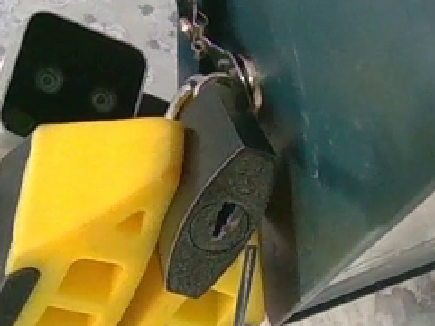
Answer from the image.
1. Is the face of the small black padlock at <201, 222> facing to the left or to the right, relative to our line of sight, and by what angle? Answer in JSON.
{"direction": "right", "degrees": 14}
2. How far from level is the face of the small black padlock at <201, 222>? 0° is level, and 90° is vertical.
79°
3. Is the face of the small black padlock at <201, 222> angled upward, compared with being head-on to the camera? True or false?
False
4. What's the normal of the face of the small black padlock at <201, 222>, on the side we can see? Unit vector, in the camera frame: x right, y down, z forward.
x=0.21, y=0.49, z=-0.84
